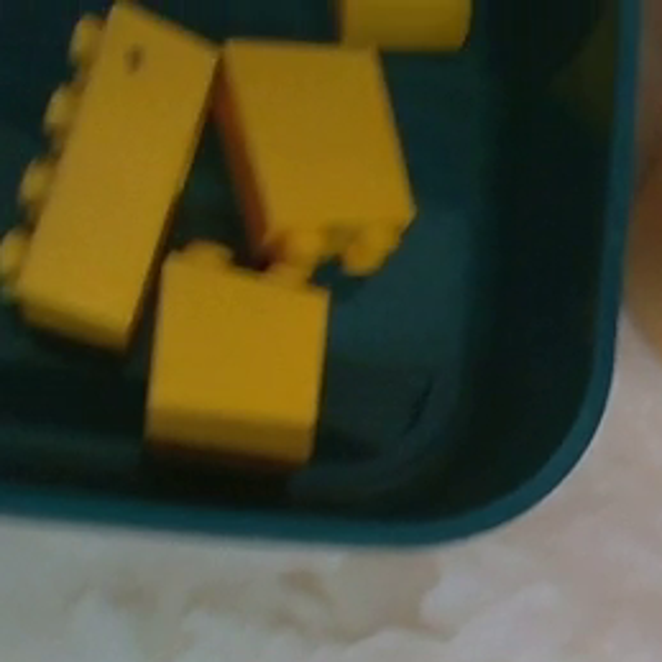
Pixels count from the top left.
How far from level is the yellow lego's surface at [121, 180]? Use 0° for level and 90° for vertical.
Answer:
2 degrees
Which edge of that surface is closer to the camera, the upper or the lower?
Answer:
Lower
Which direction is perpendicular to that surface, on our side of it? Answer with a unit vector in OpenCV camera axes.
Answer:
[0.20, -0.20, -0.96]
